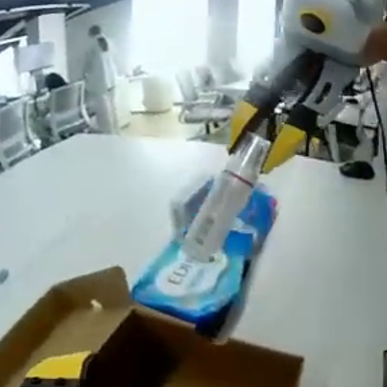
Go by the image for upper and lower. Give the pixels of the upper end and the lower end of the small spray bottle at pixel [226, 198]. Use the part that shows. [261, 137] and [193, 260]
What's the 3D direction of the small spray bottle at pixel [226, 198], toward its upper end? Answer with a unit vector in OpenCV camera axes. x=0.47, y=-0.88, z=-0.12
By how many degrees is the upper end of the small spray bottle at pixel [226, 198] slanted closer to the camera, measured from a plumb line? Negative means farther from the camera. -23
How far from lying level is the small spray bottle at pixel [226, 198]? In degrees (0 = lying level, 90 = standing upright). 54 degrees
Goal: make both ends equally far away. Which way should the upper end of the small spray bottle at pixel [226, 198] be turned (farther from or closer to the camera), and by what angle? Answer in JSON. {"turn": "farther", "degrees": 5}
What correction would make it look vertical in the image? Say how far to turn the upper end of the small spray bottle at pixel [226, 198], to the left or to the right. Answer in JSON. {"turn": "left", "degrees": 29}
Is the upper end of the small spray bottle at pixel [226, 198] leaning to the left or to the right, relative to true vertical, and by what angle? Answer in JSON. {"direction": "right", "degrees": 31}
